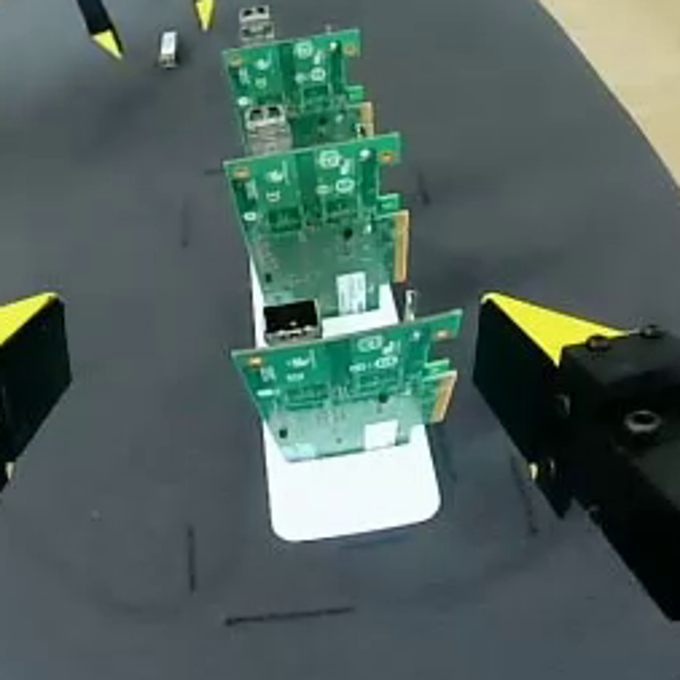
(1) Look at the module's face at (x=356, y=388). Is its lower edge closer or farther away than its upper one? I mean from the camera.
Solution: Farther away.
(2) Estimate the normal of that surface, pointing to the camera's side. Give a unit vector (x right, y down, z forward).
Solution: (0.14, 0.87, -0.46)
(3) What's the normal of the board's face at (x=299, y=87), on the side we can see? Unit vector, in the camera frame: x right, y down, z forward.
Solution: (0.13, 0.88, -0.47)
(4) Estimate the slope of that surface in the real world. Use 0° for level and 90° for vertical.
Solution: 90 degrees.
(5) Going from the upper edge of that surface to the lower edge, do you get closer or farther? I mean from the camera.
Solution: Farther.
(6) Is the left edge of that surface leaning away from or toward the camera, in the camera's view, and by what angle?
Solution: Toward by 6 degrees.
